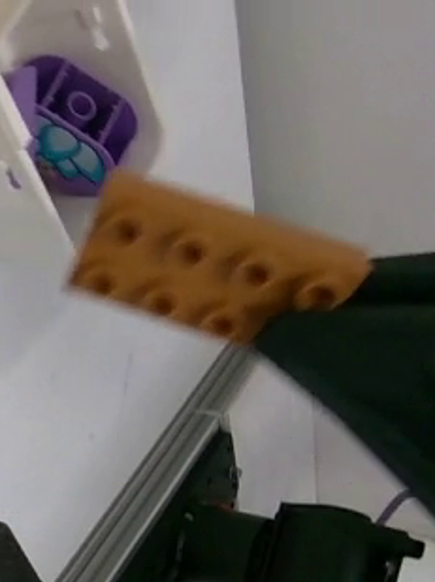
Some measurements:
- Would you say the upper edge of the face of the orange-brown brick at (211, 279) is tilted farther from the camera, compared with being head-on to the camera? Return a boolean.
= false
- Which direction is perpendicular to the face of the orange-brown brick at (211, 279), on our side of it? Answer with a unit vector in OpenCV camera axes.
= x=0.14, y=0.29, z=-0.95
